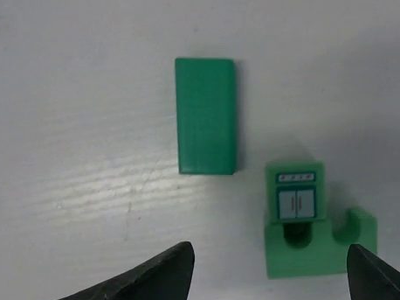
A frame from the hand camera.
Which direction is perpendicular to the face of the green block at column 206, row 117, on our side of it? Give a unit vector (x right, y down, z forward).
(-0.17, 0.03, -0.99)
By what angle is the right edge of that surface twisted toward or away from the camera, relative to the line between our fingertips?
4° away.
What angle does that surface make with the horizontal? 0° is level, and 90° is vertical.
1°.
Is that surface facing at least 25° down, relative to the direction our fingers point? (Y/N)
N
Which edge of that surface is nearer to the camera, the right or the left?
Right.
